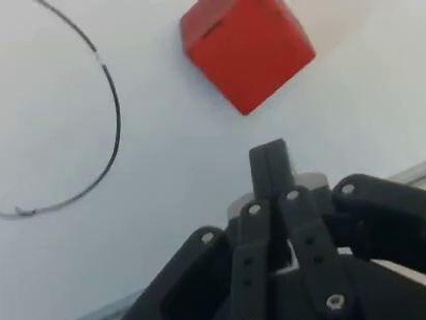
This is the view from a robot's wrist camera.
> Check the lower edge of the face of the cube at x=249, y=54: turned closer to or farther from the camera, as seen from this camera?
Farther
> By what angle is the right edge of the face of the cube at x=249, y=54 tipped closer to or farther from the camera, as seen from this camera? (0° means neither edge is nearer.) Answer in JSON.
{"direction": "farther", "degrees": 3}
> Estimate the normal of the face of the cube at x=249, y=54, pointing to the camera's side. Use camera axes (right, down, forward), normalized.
[0.01, 0.54, -0.84]
